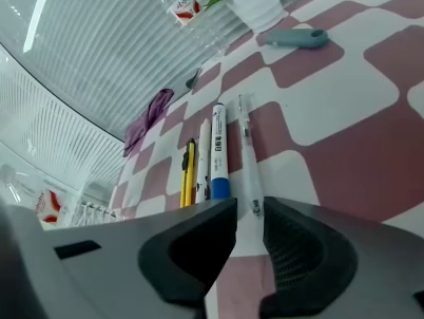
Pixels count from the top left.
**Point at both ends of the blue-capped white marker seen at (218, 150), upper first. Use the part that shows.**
(218, 103) and (219, 199)

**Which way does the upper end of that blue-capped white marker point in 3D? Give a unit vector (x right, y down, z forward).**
(0.01, -0.86, 0.51)

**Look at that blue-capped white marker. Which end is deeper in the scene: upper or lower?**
Upper

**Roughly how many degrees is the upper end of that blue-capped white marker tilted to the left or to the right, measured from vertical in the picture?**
0 degrees

